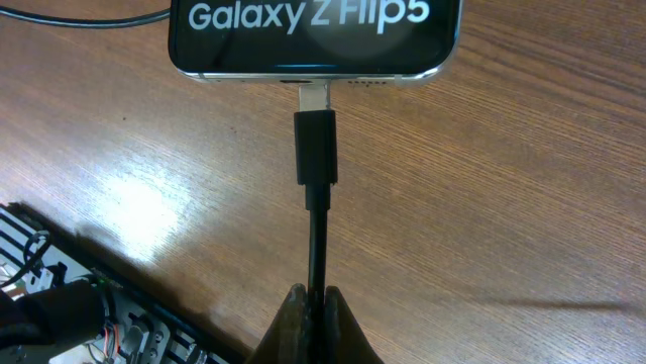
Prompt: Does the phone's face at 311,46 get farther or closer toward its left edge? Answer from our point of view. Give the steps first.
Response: Normal (right, down, forward): [-0.24, 0.05, -0.97]
Result: farther

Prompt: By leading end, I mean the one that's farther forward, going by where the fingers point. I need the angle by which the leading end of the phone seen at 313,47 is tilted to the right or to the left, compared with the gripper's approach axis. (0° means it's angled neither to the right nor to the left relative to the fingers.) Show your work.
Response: Ends: left 168,46; right 457,48
Axis, right to left (right, down, forward): [-0.97, -0.11, 0.23]
Fingers: [0.00, -0.42, 0.91]
Result: 75 degrees left

